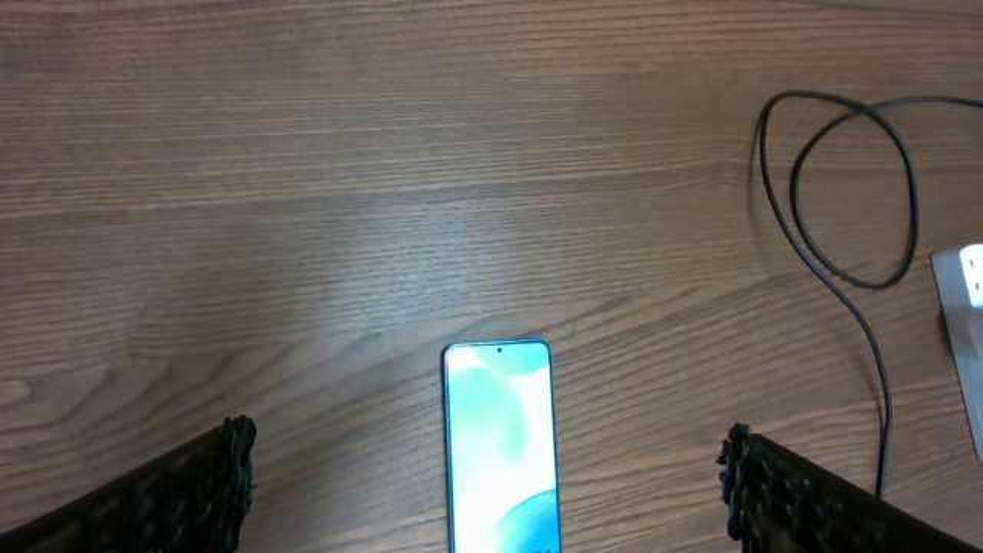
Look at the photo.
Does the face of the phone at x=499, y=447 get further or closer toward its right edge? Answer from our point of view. further
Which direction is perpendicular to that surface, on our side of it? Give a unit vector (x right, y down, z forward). x=0.28, y=-0.10, z=-0.95
